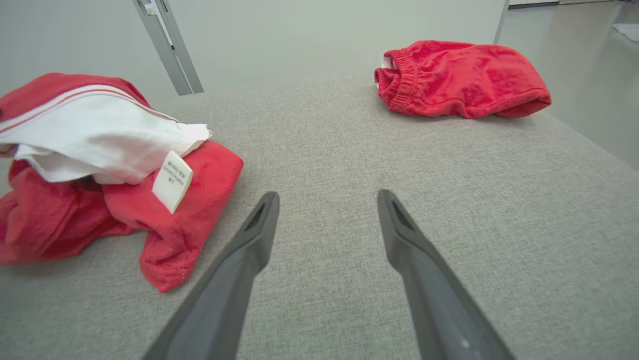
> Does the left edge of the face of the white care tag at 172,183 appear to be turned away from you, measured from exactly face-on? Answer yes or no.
Yes
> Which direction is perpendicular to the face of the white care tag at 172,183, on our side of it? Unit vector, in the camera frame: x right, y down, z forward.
[-0.38, -0.05, -0.92]
